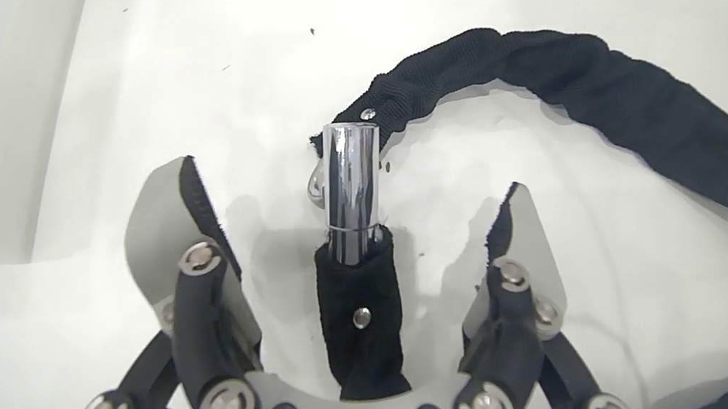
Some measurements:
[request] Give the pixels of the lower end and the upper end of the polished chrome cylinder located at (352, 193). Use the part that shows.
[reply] (351, 264) and (353, 123)
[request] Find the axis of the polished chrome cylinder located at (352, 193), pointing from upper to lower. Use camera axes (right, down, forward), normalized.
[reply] [-0.01, 0.99, 0.14]
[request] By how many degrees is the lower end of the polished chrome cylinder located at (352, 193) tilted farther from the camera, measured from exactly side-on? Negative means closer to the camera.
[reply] 7
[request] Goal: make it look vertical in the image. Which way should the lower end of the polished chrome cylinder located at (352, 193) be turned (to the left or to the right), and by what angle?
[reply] turn it to the right by 1°
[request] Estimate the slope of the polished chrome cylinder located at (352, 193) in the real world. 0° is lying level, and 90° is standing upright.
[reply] 18°
